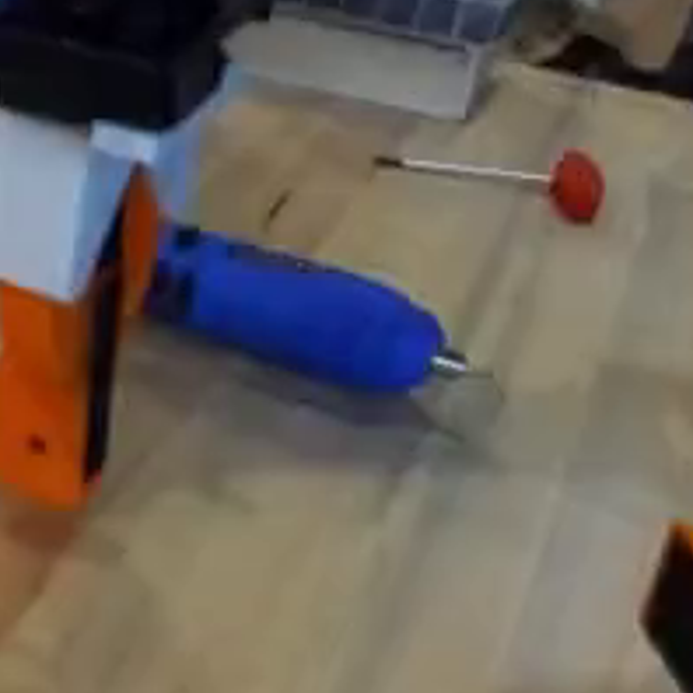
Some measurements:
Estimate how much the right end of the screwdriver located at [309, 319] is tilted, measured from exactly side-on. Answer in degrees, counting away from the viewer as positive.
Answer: -14
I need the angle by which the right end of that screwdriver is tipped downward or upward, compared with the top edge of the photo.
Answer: 18° down
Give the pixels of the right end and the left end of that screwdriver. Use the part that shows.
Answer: [467, 371] and [156, 268]
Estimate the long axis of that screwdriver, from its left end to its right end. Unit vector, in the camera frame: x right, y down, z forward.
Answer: [0.92, 0.32, -0.20]
